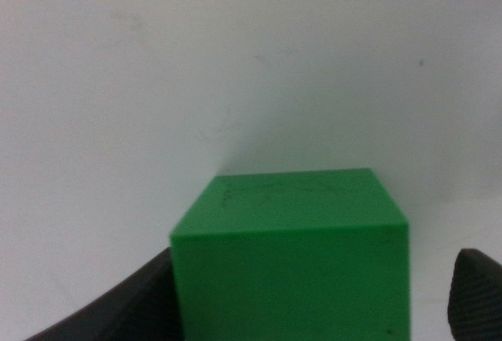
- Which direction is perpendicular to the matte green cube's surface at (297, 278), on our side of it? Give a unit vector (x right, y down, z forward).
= (-0.07, 0.20, -0.98)
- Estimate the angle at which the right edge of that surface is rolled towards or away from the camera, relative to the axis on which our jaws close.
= 2° away from the camera
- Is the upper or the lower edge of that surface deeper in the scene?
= The lower edge
